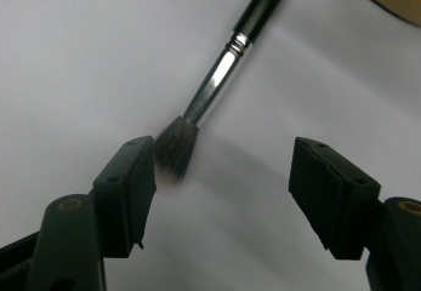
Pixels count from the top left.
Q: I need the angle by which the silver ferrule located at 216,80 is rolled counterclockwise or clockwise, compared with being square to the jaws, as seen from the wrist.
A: 35° clockwise
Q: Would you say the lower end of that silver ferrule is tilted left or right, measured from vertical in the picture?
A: left
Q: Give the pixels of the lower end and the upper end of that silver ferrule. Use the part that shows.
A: 188,120 and 245,37
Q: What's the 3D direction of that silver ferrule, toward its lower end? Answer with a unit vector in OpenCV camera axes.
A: (-0.57, 0.81, 0.10)
